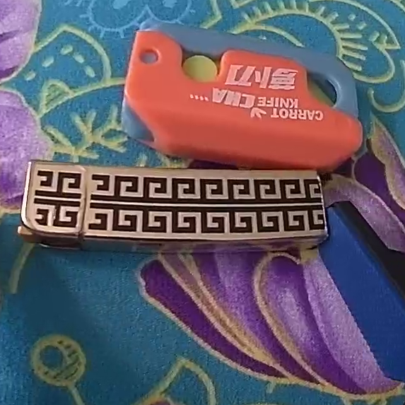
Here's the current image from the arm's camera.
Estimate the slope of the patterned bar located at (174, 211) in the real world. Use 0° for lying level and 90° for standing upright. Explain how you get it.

Ends: left (21, 205); right (327, 205)
Axis, right to left (right, down, forward): x=-0.98, y=0.00, z=-0.20
Up: x=0.13, y=-0.28, z=-0.95
Result: 3 degrees.

